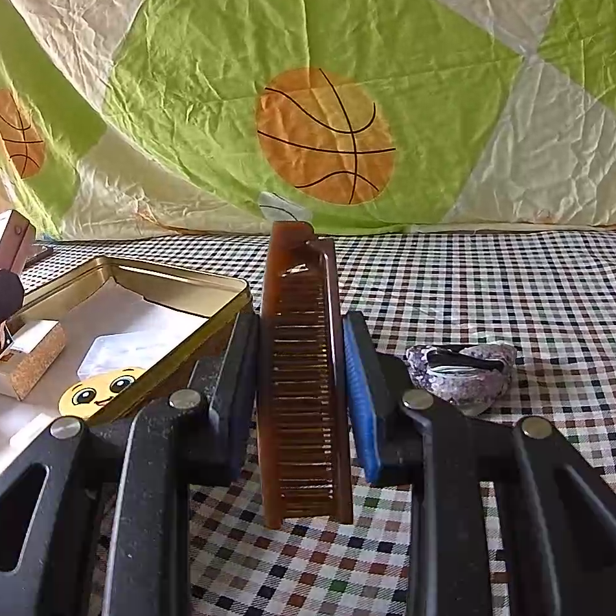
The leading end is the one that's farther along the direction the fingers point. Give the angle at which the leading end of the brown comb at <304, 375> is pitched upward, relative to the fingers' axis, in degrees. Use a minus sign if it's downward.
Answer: 38
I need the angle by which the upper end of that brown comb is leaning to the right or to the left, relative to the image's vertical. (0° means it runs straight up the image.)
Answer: left by 1 degree
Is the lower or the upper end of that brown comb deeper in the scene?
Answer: upper
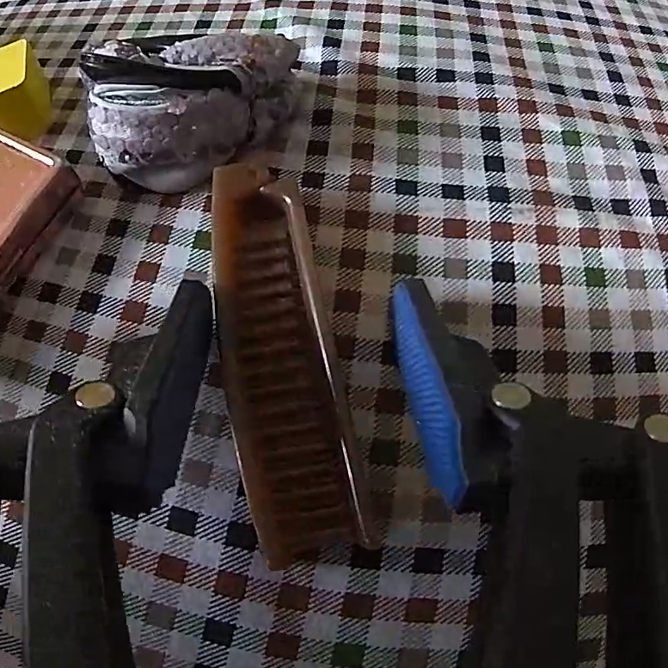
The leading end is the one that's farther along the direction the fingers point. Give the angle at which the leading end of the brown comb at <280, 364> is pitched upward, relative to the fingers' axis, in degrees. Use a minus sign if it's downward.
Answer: 36
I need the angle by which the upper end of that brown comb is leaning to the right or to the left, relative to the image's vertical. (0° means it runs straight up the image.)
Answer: left by 11 degrees
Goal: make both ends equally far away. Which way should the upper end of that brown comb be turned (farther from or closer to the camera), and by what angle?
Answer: turn it closer to the camera by 20 degrees
